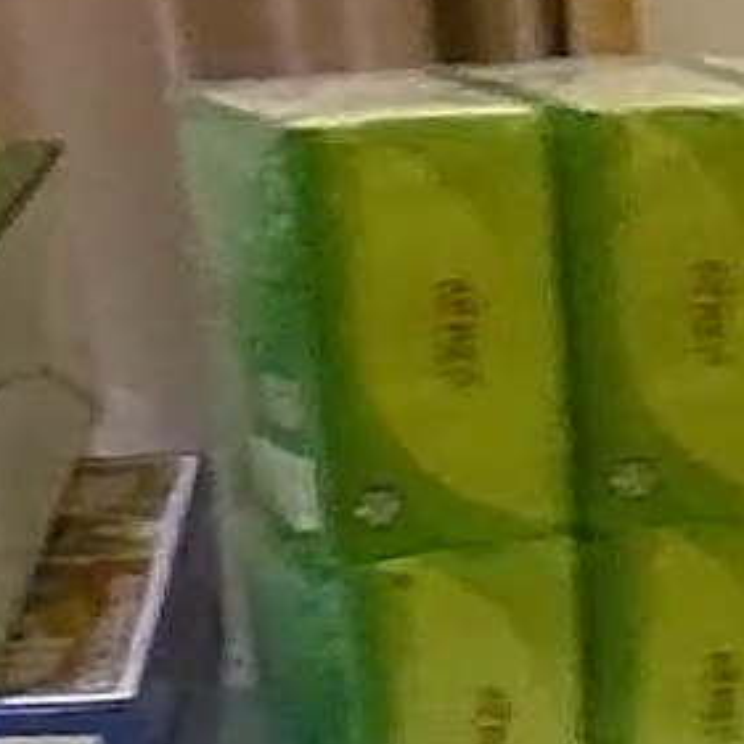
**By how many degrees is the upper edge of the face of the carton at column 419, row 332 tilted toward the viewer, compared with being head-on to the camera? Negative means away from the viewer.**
13

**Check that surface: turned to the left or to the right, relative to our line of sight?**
right

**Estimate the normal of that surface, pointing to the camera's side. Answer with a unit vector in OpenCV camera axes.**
x=0.31, y=0.23, z=-0.92

